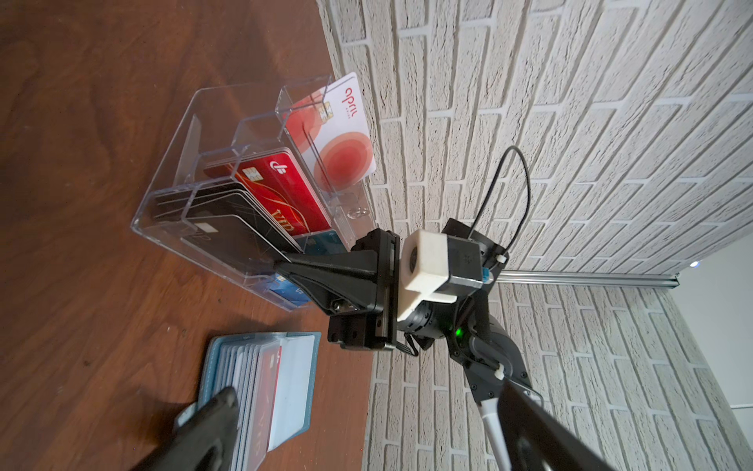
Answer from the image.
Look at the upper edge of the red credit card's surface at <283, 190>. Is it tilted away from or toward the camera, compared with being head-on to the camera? toward the camera
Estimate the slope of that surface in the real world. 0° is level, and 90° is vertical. 74°
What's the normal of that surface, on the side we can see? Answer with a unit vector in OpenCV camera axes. (0.17, 0.77, -0.61)
